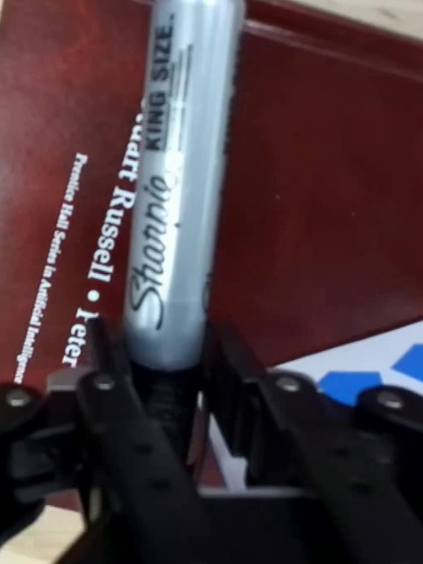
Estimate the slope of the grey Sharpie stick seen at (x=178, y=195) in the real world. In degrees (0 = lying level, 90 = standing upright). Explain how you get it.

Ends: lower (x=160, y=371); upper (x=197, y=0)
Axis, upper to lower (right, down, forward): (-0.11, 0.97, 0.23)
Up: (0.19, 0.33, -0.92)
Result: 5°

